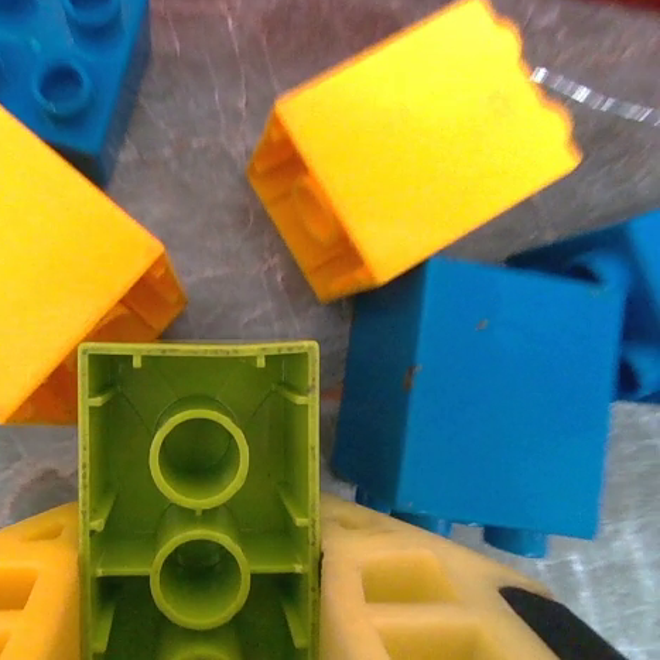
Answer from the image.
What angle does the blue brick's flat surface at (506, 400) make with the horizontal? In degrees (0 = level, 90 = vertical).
0 deg.
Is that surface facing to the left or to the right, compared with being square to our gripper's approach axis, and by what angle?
Right by 6 deg.
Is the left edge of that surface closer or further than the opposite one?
Closer.
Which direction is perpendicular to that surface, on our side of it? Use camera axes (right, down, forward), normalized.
(0.29, -0.05, -0.96)
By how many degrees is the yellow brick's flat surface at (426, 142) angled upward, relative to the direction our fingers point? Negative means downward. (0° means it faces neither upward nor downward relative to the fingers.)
30
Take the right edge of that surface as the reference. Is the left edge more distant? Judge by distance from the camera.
No.
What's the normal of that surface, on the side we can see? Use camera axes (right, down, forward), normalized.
(0.29, -0.05, -0.95)
